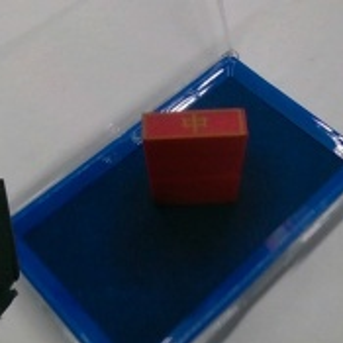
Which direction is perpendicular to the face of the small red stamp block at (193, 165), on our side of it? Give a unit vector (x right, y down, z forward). x=0.00, y=0.82, z=-0.57
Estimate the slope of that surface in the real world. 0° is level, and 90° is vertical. 89 degrees
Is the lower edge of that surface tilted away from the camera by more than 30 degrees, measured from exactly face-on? yes
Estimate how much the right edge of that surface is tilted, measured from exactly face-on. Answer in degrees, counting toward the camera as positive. -2
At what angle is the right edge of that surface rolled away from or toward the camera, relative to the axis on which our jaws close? 1 degree away from the camera
